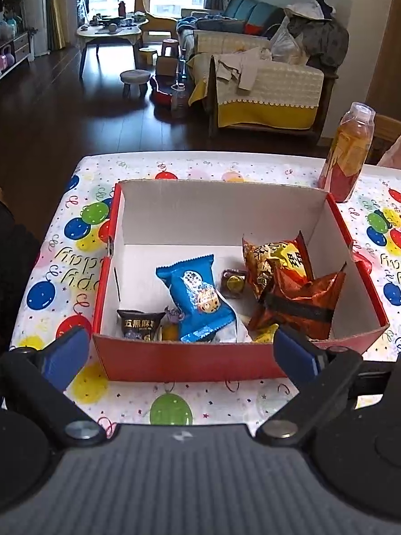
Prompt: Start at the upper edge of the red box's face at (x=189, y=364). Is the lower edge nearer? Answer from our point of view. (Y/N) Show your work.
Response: Normal (right, down, forward): (0.04, 0.80, -0.60)
Result: N

